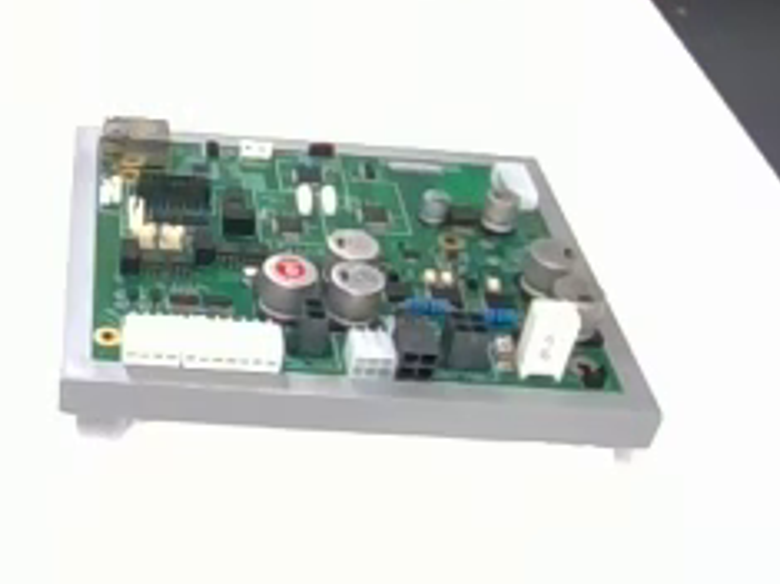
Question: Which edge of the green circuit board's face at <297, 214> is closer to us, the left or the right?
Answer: left

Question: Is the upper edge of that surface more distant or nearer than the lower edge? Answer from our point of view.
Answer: more distant

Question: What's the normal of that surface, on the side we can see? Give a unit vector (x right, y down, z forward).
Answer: [0.21, -0.81, -0.55]

